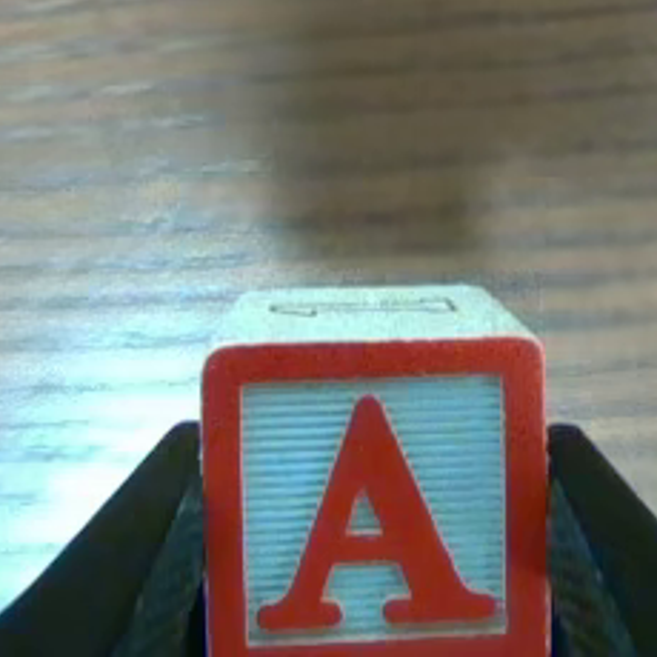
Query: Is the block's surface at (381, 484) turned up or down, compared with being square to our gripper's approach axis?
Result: up
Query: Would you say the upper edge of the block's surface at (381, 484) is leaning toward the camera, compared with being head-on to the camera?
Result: yes
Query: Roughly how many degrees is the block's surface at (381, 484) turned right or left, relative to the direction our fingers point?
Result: right by 4°
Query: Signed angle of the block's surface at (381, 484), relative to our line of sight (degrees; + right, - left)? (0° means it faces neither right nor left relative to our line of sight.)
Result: 4
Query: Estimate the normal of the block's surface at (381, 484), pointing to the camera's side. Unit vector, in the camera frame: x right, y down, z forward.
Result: x=0.01, y=0.17, z=-0.99
